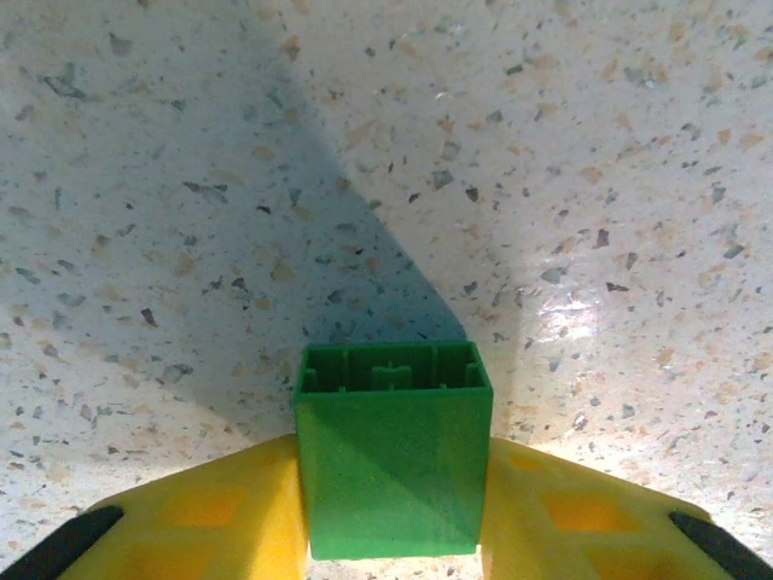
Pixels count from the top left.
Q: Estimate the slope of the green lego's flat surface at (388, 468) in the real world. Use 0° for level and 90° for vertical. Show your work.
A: Normal (right, down, forward): [0.03, 0.36, -0.93]
Up: [0.04, 0.40, -0.91]
Result: 3 degrees
